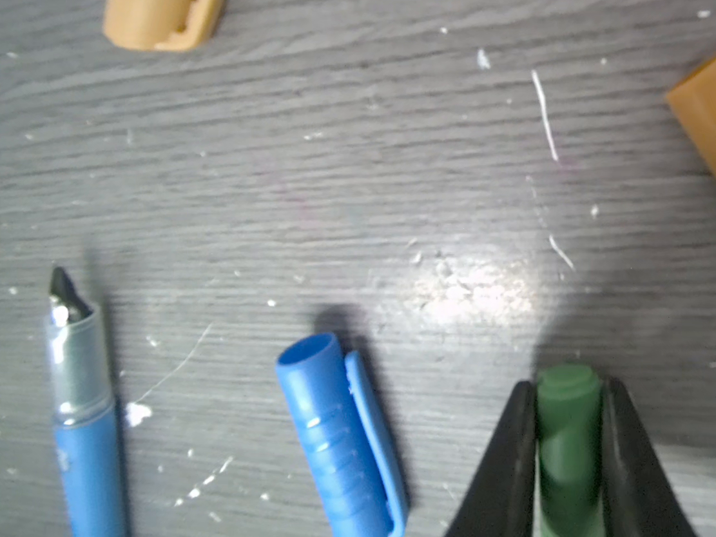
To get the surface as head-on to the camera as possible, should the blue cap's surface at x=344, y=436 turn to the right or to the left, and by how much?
turn it left by 3 degrees
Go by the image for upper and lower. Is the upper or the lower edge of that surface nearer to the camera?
upper
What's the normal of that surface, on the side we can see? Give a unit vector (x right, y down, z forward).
x=0.02, y=0.30, z=-0.96
